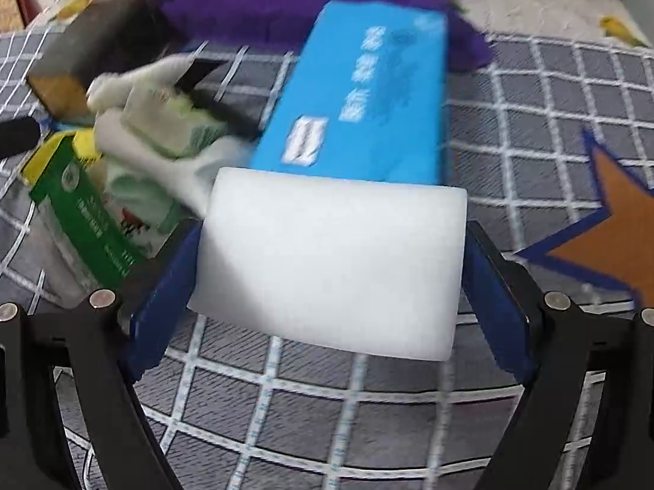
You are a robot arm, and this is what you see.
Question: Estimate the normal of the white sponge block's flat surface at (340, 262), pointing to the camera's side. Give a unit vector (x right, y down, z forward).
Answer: [-0.15, -0.09, -0.98]

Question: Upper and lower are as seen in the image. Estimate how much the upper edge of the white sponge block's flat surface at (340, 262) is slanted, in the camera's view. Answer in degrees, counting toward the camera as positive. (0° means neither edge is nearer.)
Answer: -3

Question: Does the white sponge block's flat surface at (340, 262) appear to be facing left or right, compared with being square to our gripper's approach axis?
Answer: Left.

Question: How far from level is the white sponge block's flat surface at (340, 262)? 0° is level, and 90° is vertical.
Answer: 16°.

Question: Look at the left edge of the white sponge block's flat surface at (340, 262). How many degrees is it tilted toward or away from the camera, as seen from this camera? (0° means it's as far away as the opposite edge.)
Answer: 7° away.

